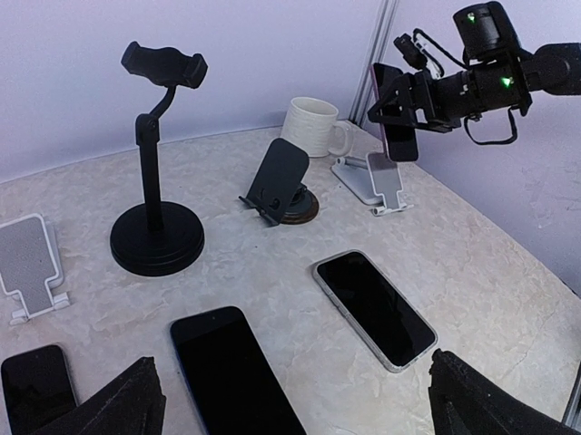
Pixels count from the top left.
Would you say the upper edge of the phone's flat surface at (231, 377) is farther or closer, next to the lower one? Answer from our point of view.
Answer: farther
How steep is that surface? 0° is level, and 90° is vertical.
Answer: 1°
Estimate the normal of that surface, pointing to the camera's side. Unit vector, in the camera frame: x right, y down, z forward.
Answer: (0.18, -0.75, -0.63)
